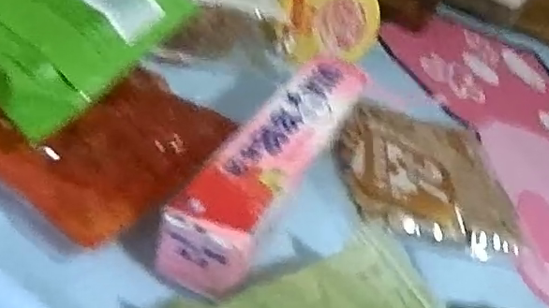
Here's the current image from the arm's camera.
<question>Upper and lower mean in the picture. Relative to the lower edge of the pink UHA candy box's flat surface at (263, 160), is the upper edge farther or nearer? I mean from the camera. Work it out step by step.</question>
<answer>Normal (right, down, forward): [0.28, -0.76, -0.59]
Result: Farther.</answer>
